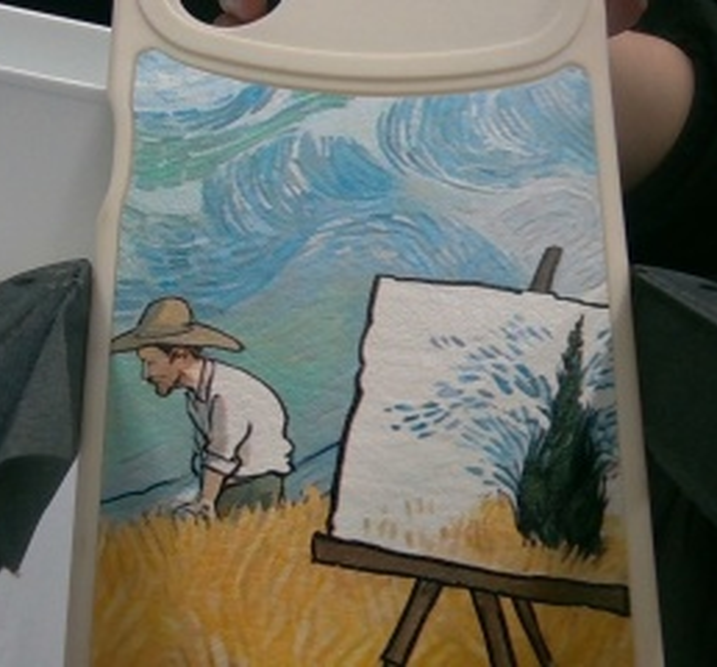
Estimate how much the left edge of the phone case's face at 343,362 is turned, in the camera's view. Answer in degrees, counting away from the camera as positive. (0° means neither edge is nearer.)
-3
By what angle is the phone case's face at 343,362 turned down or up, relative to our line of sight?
Up by 10°.
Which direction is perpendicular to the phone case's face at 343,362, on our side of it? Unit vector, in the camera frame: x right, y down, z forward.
(0.07, -0.23, -0.97)
